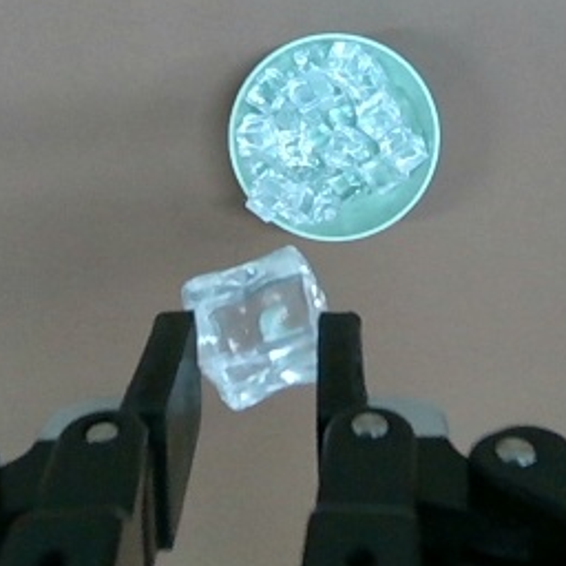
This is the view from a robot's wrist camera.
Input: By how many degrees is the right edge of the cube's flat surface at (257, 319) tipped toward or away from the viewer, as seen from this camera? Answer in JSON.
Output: {"direction": "toward", "degrees": 1}
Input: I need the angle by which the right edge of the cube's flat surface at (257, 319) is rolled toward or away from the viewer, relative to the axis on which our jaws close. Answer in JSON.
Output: {"direction": "away", "degrees": 2}
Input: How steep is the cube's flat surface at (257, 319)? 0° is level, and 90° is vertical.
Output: 14 degrees
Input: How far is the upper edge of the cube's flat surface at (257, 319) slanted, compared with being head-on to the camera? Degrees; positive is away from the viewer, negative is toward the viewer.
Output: -10
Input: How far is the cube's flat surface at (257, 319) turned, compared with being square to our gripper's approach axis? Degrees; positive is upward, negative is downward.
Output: 14
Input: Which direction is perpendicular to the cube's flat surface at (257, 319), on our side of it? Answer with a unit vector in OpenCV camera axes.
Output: [0.01, 0.13, -0.99]
